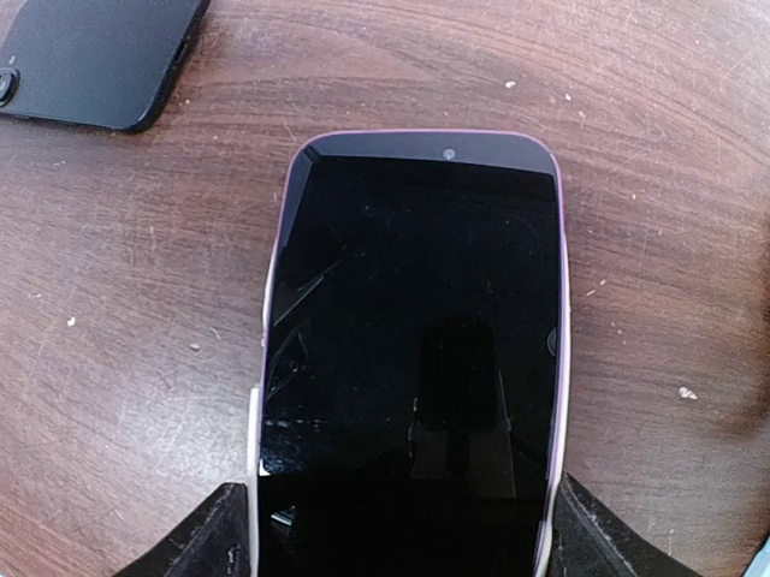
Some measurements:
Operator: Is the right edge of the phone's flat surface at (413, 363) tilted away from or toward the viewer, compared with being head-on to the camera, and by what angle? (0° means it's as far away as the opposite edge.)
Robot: 0°
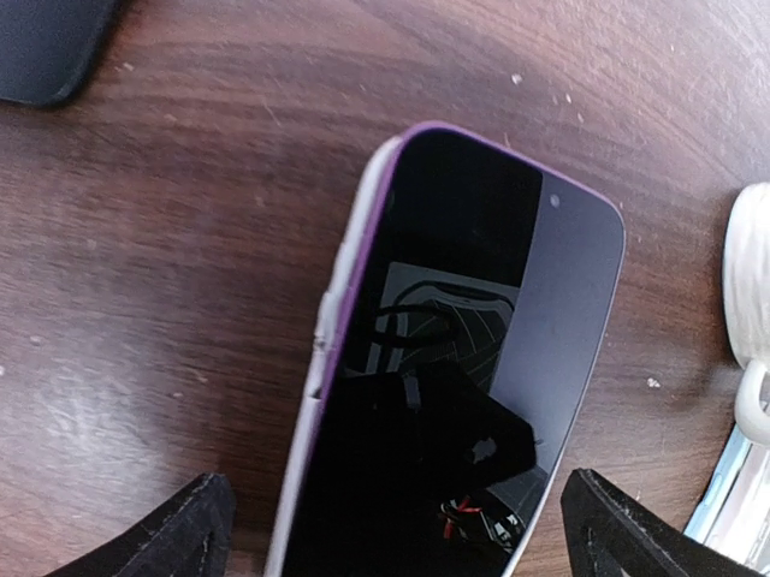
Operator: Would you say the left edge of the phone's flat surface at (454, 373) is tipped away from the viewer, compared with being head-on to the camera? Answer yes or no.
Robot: no
